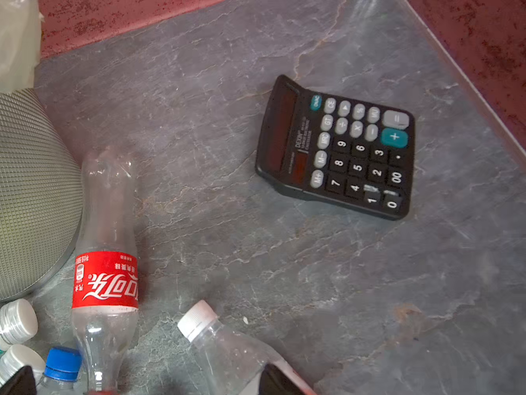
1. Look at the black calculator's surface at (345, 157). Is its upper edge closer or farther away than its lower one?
farther away
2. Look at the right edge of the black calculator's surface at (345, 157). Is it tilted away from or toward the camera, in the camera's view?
away
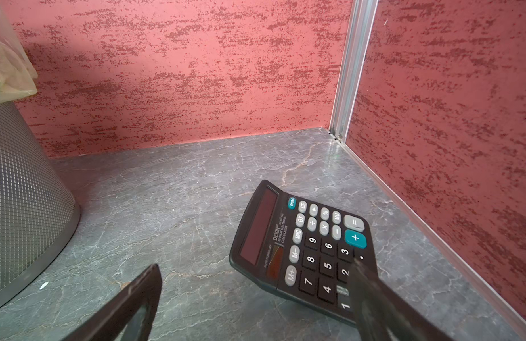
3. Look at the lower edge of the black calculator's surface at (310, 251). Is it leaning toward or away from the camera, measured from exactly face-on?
toward
